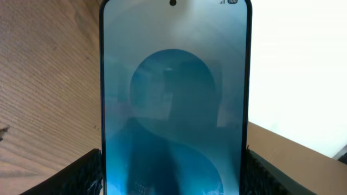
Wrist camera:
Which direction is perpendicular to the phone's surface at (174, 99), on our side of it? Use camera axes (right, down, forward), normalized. (-0.02, 0.16, -0.99)
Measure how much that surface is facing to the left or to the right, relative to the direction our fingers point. To the left by 1°.
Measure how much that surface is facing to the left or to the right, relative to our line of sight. To the left by 1°.
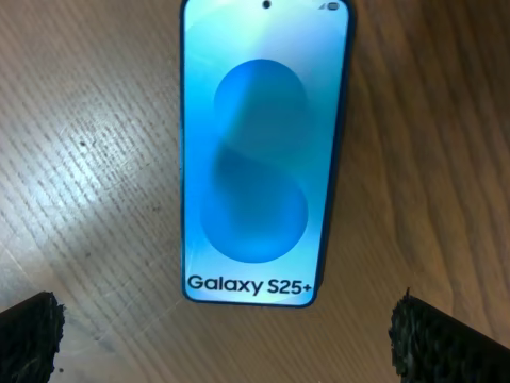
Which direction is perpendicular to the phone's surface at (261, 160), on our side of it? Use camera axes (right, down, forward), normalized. (0.05, 0.30, -0.95)
